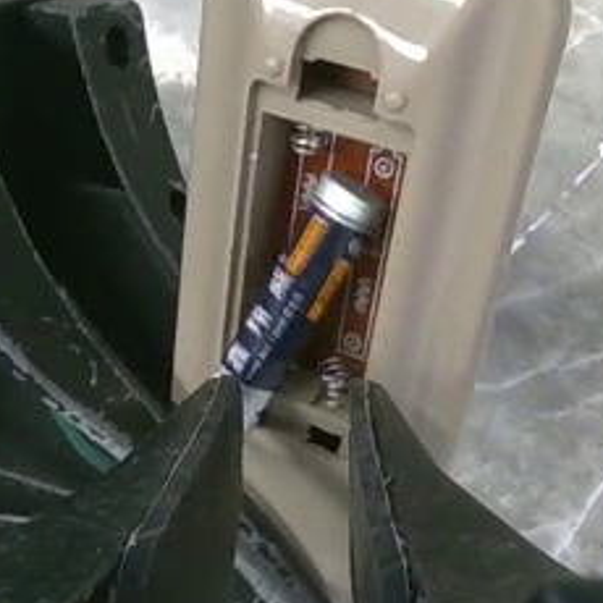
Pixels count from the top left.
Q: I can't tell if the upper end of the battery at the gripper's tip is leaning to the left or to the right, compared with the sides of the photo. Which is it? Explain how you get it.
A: Ends: upper x=364, y=189; lower x=225, y=416
Result: Right.
